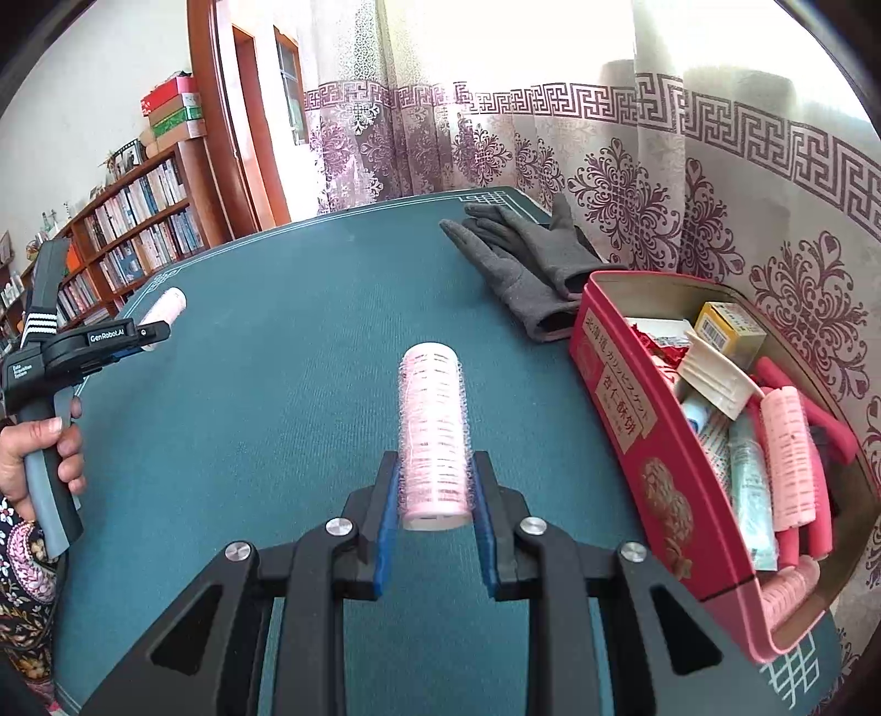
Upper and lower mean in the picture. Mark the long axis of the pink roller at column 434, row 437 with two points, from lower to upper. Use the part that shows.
column 437, row 530 and column 432, row 343
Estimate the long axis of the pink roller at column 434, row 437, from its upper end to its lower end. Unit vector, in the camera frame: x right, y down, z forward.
[0.03, 0.73, -0.68]
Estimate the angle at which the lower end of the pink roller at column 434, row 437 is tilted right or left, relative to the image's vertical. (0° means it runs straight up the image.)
right by 2 deg
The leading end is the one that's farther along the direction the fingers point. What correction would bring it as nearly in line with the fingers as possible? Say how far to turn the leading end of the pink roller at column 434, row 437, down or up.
turn it down by 35 deg
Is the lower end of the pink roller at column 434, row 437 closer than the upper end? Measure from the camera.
yep
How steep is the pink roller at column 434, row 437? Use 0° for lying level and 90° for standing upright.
5 deg
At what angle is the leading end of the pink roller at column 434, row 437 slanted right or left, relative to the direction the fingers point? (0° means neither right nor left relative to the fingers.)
left by 2 deg
